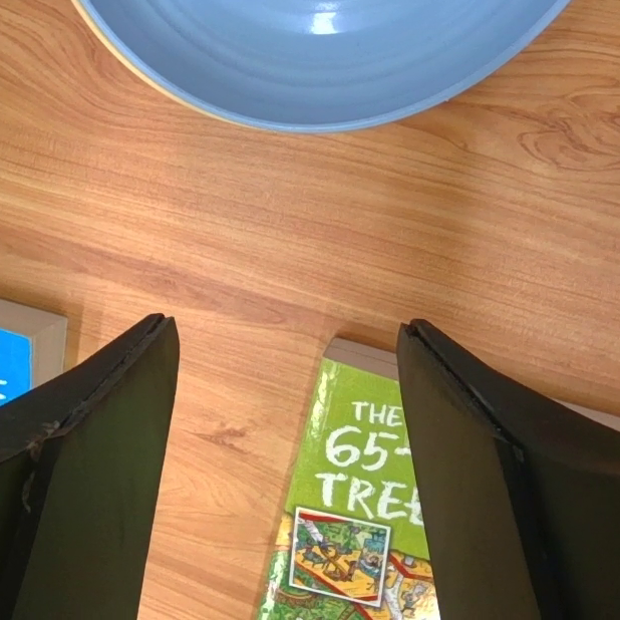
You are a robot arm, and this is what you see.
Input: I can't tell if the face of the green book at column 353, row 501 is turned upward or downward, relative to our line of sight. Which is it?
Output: down
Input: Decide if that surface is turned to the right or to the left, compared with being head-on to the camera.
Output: left
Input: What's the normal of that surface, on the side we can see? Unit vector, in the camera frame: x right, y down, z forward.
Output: [-0.22, 0.29, -0.93]
